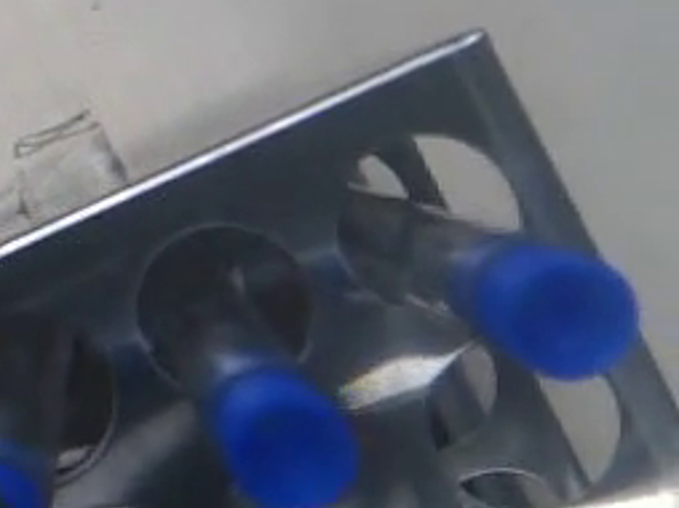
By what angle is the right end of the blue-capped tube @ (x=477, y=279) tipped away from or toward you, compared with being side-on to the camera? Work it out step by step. Ends: right (x=631, y=347); left (x=337, y=216)
Axis, left to right (right, down, forward): [0.36, 0.20, -0.91]
Result: 62 degrees toward me
